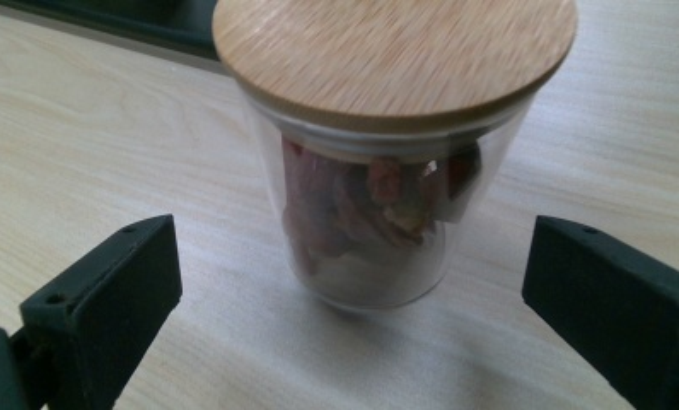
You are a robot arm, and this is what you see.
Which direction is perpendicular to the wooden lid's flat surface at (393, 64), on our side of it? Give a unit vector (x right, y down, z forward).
x=-0.03, y=-0.55, z=-0.84

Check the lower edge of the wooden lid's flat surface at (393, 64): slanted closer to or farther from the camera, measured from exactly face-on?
Closer to the camera.

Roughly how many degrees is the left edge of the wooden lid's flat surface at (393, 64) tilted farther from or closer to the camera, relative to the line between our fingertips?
5 degrees farther from the camera.

